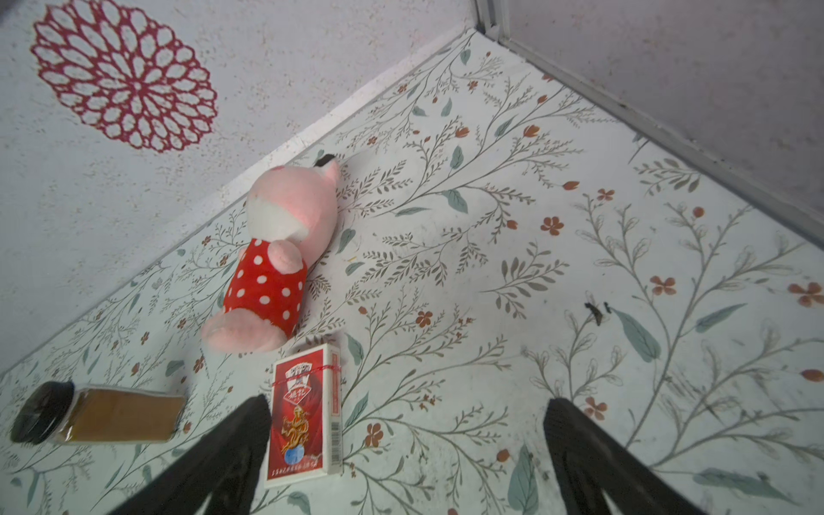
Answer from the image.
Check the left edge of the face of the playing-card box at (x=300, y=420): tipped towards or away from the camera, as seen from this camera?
away
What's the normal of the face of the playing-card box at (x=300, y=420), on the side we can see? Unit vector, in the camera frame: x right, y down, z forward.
(-0.38, -0.44, -0.81)
